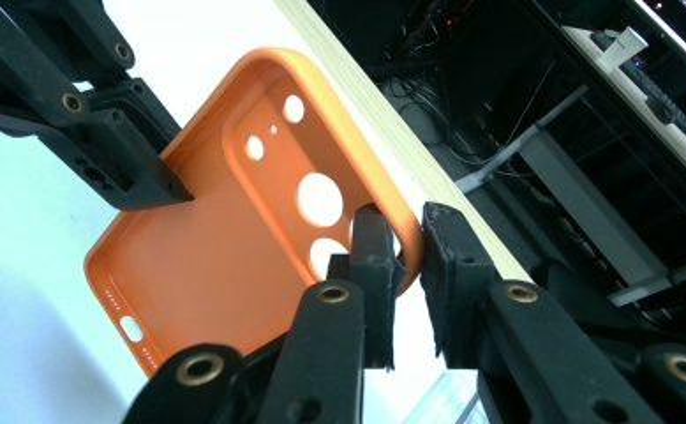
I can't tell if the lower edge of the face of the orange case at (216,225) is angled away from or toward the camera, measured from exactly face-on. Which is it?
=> away
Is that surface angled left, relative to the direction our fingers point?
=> yes
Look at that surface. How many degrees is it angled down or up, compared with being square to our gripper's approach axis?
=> 1 deg down
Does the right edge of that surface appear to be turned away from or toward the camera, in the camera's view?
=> toward
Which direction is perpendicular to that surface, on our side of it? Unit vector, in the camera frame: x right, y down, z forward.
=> (-0.40, 0.30, -0.87)
